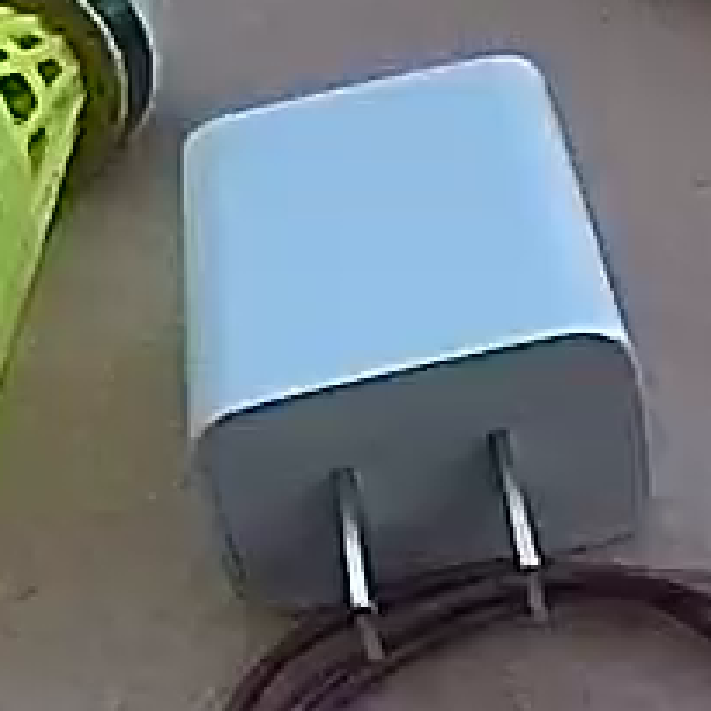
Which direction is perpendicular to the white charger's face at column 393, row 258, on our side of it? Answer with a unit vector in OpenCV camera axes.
[-0.18, -0.77, -0.61]
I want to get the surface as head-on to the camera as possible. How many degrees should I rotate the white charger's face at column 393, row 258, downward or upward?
turn it 54 degrees downward
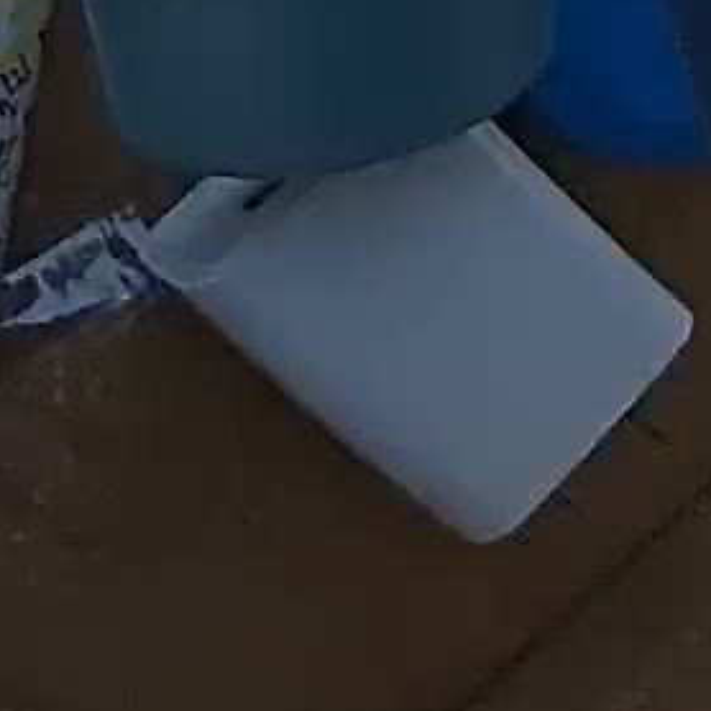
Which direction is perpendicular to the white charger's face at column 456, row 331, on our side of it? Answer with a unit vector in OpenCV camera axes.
[0.41, 0.23, -0.88]
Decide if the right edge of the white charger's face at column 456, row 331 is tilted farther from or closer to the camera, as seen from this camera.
farther from the camera
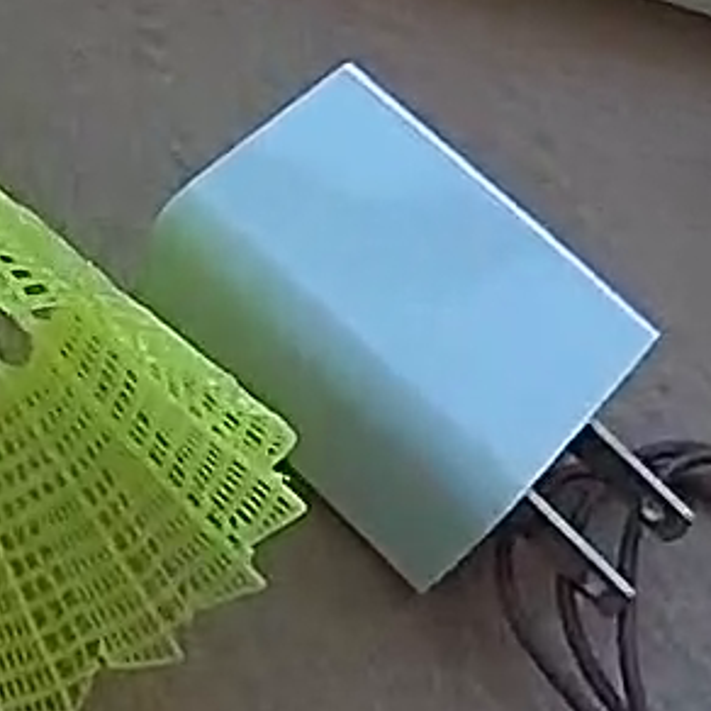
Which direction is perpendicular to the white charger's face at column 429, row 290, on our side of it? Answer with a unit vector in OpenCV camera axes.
[0.32, -0.48, -0.82]
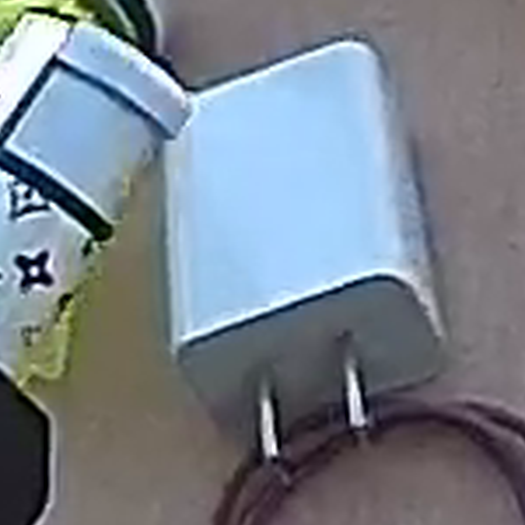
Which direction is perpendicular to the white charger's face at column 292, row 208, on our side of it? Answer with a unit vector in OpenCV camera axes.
[-0.37, -0.61, -0.70]
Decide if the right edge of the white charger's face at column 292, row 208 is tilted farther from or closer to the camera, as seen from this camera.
closer to the camera
